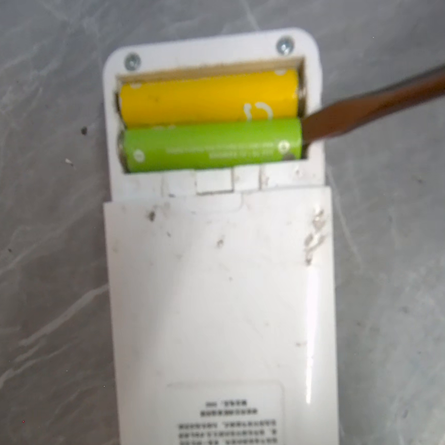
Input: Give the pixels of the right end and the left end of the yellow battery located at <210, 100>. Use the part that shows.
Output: <299, 91> and <120, 109>
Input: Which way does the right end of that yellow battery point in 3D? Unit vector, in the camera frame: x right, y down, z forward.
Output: x=0.99, y=-0.07, z=-0.10
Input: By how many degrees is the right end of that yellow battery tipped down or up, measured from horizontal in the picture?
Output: 6 degrees up
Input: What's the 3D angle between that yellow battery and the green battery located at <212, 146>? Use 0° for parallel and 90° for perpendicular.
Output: 0 degrees
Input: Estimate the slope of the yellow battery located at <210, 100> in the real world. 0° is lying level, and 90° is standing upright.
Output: 8 degrees
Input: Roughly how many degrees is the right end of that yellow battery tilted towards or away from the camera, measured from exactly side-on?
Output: 7 degrees towards the camera
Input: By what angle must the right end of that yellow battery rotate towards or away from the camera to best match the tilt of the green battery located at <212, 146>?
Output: 0 degrees
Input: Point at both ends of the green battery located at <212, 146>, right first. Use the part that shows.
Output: <301, 138> and <121, 154>
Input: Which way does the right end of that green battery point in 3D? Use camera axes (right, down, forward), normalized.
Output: x=0.99, y=-0.07, z=-0.09
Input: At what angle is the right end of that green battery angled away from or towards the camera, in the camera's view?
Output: 6 degrees towards the camera
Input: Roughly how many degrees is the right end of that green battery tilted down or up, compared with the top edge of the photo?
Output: 5 degrees up
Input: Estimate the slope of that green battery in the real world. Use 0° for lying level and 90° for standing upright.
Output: 8 degrees
